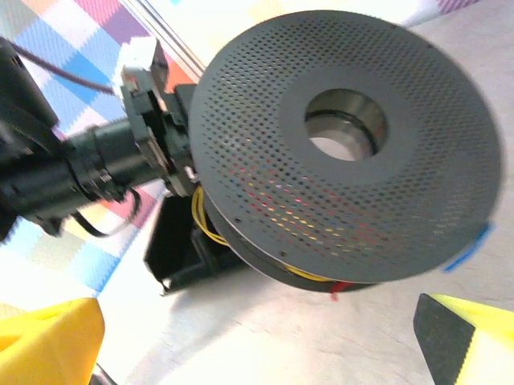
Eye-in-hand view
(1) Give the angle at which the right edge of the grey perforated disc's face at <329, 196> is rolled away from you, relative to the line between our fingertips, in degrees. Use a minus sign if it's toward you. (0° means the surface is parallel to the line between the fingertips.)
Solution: 1
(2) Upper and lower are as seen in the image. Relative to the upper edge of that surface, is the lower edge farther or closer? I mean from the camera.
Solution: closer
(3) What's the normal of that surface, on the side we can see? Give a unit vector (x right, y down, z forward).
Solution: [0.02, -0.37, -0.93]
